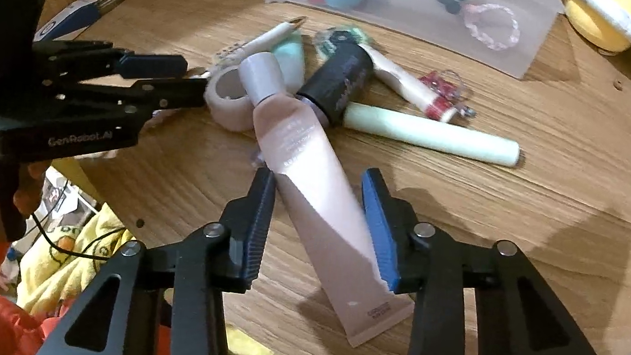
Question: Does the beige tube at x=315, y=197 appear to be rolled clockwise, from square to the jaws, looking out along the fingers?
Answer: No.

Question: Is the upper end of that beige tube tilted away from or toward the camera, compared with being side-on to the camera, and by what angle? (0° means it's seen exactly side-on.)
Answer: Away by 9°.

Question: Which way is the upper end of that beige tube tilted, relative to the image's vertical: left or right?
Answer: Left.

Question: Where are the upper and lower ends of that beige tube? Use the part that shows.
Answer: x=255, y=54 and x=381, y=335

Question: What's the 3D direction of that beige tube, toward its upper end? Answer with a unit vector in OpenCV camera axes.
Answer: [-0.40, -0.90, 0.17]

